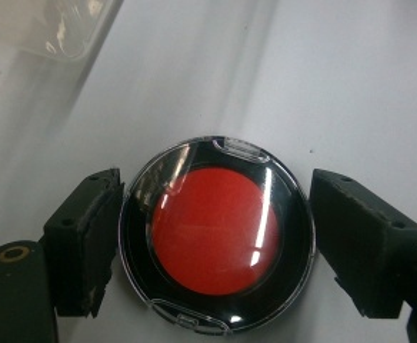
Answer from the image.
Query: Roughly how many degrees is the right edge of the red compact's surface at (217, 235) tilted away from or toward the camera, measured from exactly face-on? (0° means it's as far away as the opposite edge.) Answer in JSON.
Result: {"direction": "away", "degrees": 6}
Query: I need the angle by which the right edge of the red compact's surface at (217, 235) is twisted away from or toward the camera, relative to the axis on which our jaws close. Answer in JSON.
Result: {"direction": "away", "degrees": 1}
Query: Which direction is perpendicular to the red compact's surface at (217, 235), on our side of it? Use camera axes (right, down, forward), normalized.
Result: x=0.07, y=-0.28, z=-0.96
